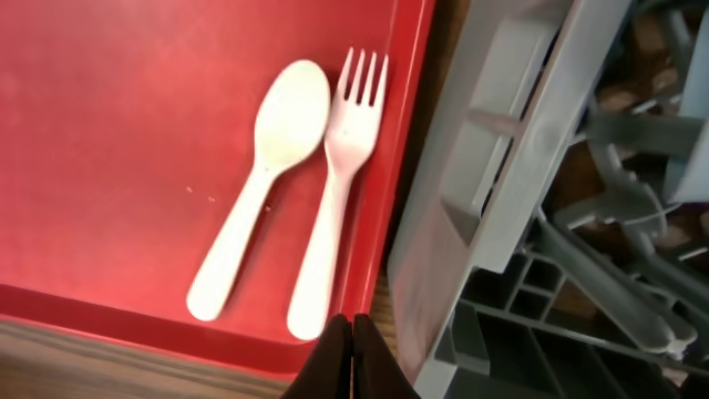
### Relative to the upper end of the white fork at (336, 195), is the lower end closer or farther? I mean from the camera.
farther

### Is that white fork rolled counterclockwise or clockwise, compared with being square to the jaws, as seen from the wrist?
clockwise

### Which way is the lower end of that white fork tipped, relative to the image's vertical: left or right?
left

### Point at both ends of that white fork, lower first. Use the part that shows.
(298, 338) and (373, 53)

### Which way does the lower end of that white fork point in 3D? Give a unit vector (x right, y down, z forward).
[-0.26, 0.92, 0.29]

